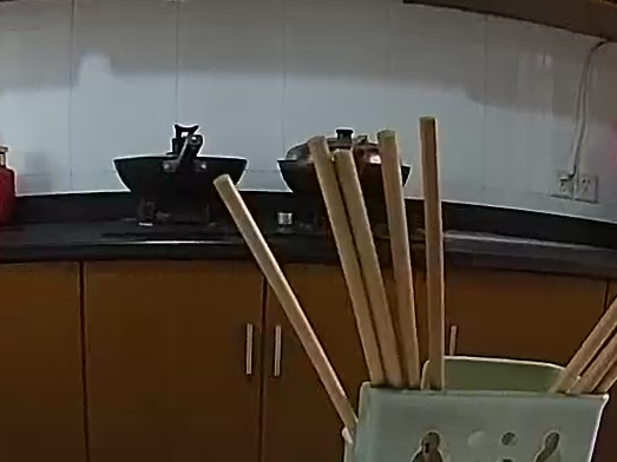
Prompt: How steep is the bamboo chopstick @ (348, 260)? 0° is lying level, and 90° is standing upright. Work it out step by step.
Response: Ends: upper (315, 136); lower (378, 385)
Axis, lower to upper (right, down, forward): (-0.25, -0.89, -0.39)
Up: (0.05, -1.00, -0.04)
Result: 63 deg

